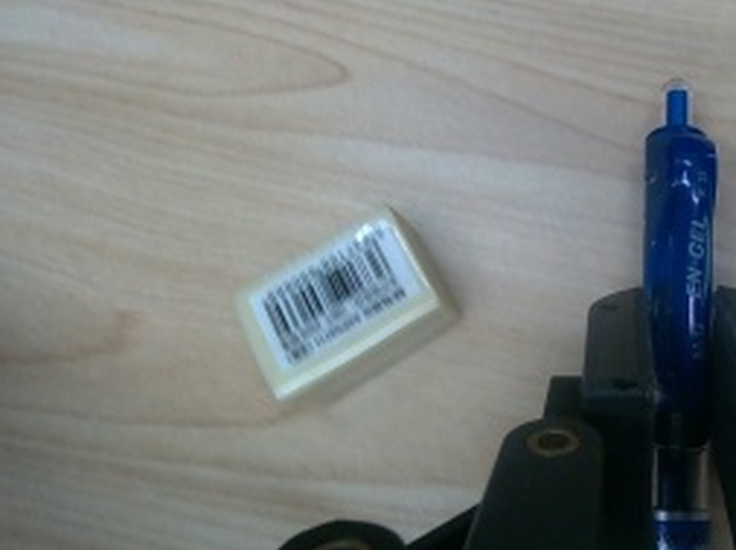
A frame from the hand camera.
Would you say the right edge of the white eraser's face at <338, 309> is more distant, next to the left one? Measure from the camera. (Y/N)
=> N
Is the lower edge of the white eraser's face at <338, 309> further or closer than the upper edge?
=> Closer
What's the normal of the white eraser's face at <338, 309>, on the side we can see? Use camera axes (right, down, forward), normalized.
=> (-0.39, -0.24, -0.89)
